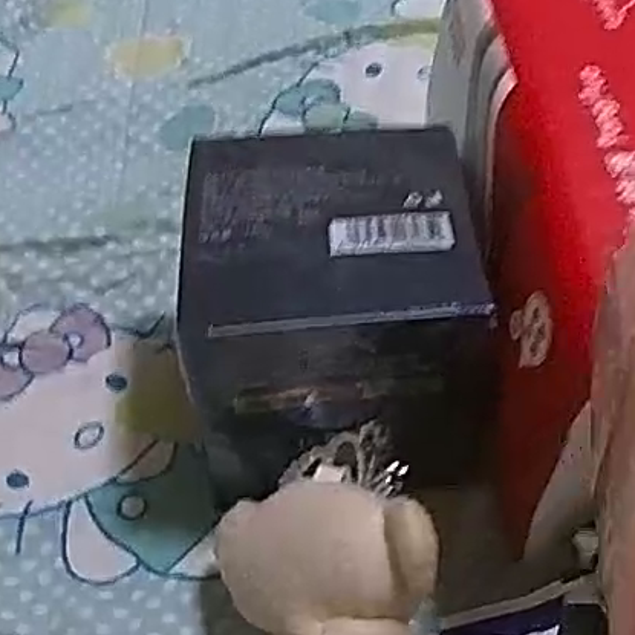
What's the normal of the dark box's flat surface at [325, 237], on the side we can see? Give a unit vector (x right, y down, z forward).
(-0.03, -0.66, -0.75)
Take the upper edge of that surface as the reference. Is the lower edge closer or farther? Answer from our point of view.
Closer.
